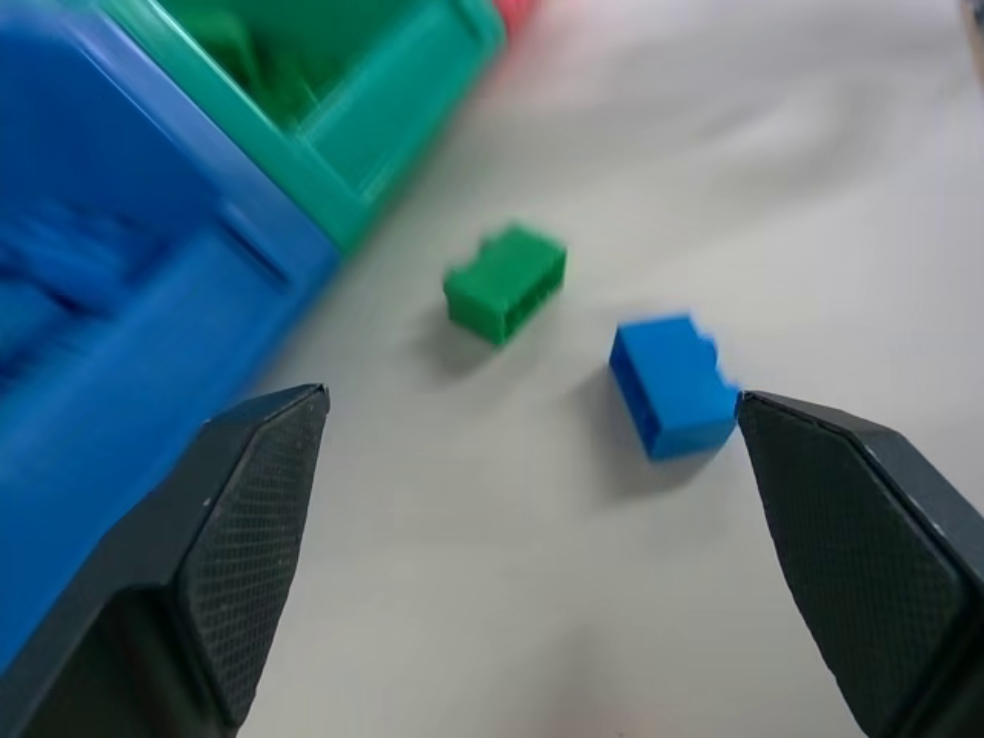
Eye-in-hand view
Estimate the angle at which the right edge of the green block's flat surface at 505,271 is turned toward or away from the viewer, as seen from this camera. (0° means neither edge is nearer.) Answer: Toward by 4 degrees
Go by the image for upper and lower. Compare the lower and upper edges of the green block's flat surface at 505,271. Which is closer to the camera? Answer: Lower
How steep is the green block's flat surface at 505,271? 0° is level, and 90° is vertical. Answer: 1 degree
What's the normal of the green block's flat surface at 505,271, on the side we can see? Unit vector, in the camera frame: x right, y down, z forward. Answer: x=-0.06, y=-0.59, z=-0.81
